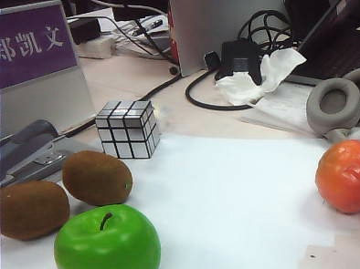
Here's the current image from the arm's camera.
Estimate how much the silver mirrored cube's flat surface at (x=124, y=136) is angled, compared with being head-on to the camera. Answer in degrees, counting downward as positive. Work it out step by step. Normal (right, down, forward): (-0.20, 0.43, -0.88)
Result: 27
